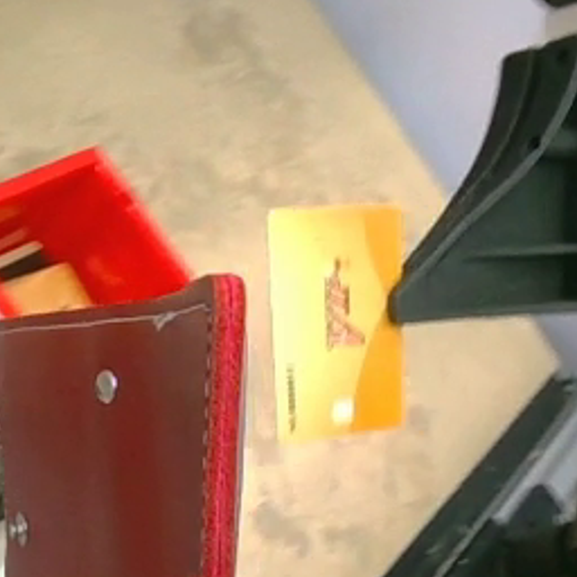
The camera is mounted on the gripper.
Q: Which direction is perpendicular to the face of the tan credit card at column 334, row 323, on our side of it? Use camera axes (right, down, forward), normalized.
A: (0.35, 0.01, -0.94)
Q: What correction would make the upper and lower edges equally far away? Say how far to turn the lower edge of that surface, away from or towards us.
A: Turn it towards us by 3°.
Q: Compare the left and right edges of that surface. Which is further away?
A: The right edge.
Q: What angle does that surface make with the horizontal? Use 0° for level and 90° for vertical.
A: 35°.
